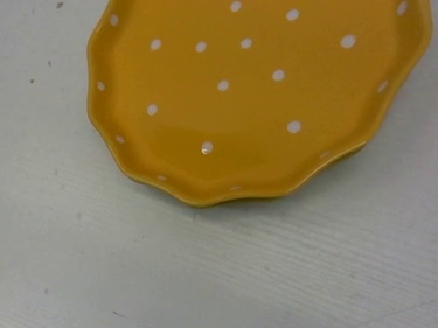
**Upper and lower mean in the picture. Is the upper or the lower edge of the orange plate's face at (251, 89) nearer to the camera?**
The lower edge

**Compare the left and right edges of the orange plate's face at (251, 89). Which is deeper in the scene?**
The left edge

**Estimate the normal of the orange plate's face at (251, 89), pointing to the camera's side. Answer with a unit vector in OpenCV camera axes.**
[-0.18, -0.28, -0.94]

